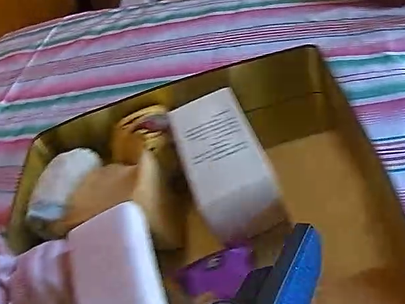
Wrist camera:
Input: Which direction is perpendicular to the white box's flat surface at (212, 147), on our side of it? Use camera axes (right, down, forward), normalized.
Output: [-0.30, -0.65, -0.69]
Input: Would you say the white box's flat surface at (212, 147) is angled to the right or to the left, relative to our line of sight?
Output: left
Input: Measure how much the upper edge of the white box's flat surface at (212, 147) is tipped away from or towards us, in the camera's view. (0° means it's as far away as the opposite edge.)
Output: away by 44 degrees
